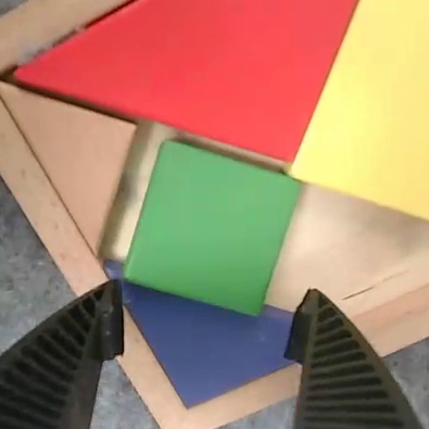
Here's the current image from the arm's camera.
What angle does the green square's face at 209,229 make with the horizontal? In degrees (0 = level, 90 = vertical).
3 deg.
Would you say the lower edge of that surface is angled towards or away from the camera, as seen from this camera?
Away.
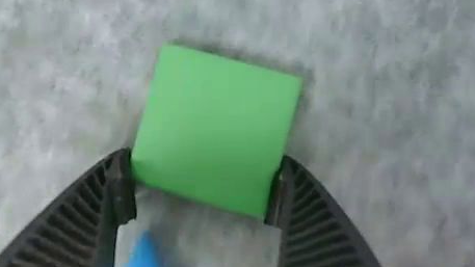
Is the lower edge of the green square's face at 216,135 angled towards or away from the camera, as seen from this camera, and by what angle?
7 deg away.
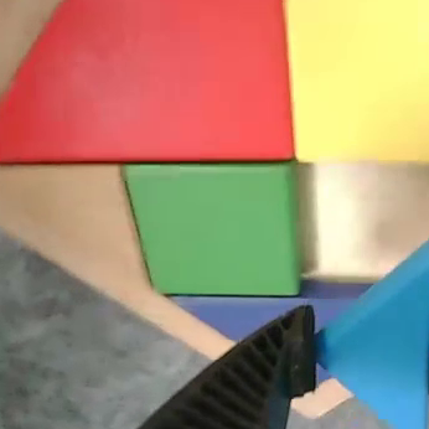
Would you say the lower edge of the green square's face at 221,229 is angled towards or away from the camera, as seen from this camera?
Away.
